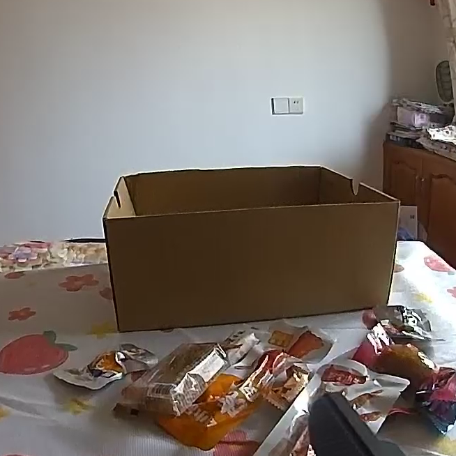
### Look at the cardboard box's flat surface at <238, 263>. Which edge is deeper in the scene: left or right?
the right edge

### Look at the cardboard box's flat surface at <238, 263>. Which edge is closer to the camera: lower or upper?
the upper edge

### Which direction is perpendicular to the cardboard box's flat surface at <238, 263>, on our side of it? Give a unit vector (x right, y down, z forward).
(0.18, 0.32, -0.93)

